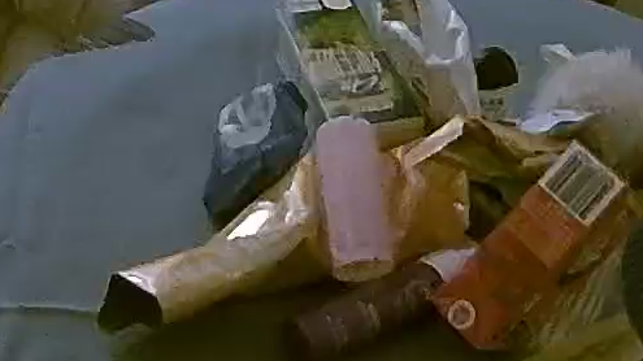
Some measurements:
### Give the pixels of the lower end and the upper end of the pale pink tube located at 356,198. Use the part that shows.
366,280 and 346,116

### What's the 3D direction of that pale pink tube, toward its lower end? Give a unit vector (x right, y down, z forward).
x=0.08, y=0.88, z=-0.47

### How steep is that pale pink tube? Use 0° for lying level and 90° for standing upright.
18°.

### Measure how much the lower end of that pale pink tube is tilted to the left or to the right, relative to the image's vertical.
Right by 7°.

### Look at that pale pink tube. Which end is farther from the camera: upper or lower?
Upper.

